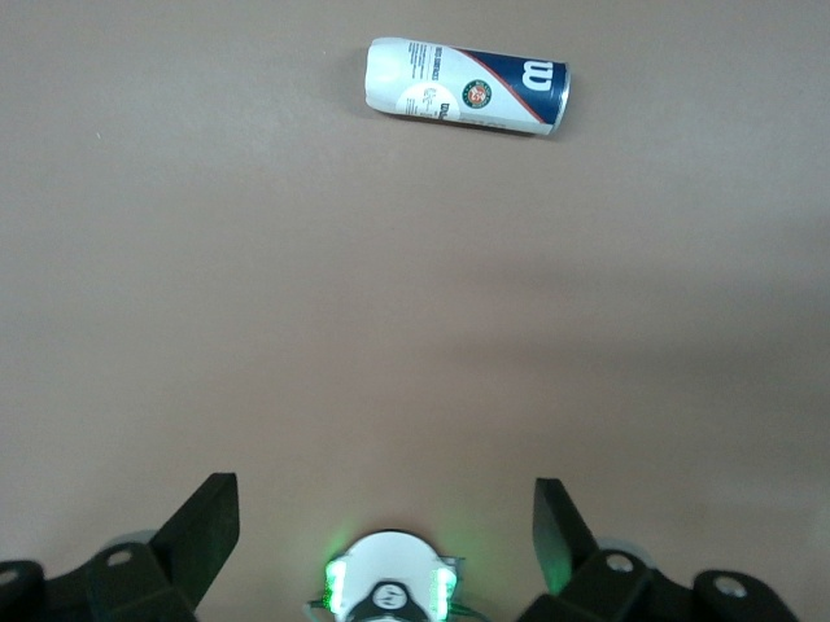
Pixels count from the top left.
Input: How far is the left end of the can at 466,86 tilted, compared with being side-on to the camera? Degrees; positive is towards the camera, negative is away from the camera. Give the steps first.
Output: Ends: left 365,71; right 566,102
Axis, right to left (right, down, forward): (-0.99, -0.13, -0.03)
Result: 4
